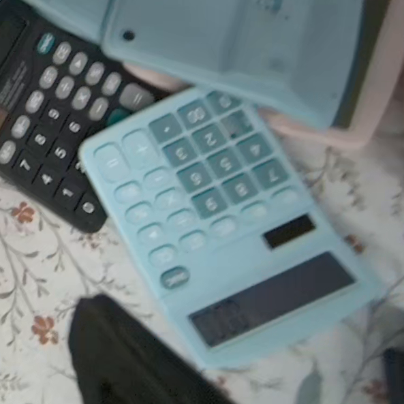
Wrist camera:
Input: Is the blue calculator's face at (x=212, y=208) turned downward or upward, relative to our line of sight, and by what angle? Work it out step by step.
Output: Normal (right, down, forward): (0.45, 0.05, -0.89)
Result: 4° downward.
